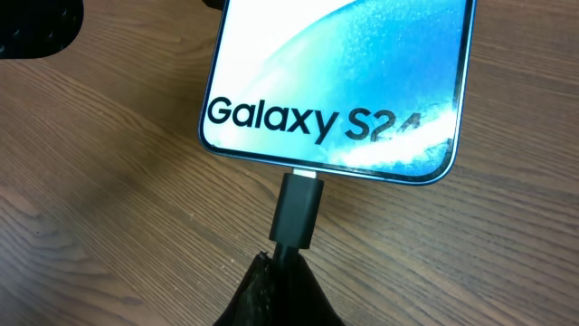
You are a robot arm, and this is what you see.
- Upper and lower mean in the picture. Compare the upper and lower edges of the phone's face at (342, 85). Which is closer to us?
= The lower edge
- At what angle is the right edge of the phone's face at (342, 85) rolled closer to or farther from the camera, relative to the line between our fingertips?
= 17 deg closer to the camera
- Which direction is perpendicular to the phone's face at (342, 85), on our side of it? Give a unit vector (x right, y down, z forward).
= (-0.29, -0.08, -0.95)
